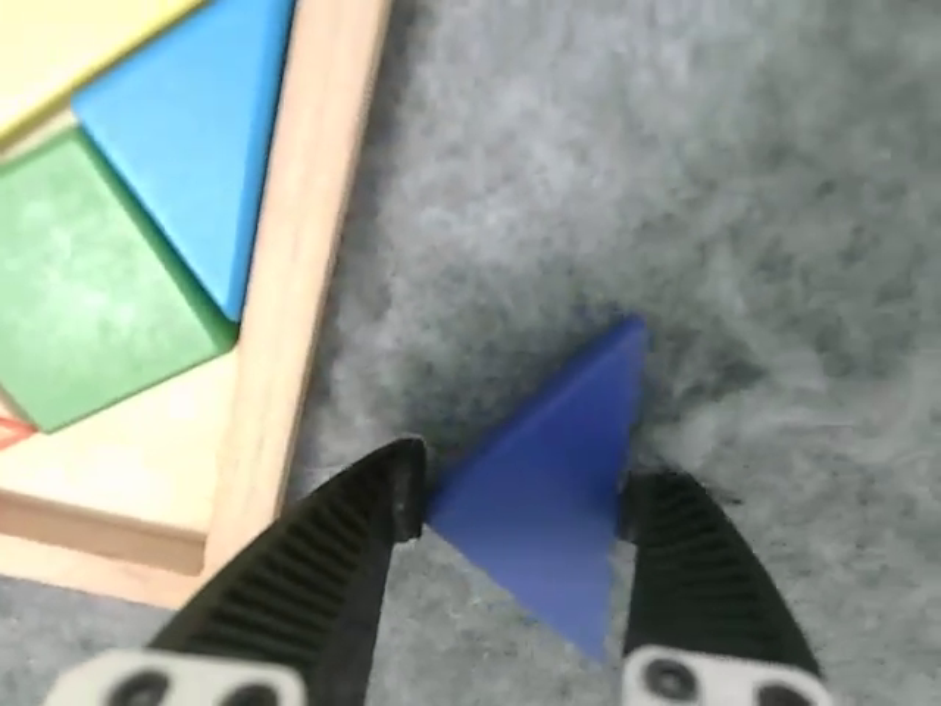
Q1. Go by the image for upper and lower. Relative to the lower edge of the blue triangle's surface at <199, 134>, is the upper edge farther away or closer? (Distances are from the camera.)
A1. closer

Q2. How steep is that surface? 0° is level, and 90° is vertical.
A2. 1 deg

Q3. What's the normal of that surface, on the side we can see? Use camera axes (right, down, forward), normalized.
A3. [0.00, 0.42, -0.91]

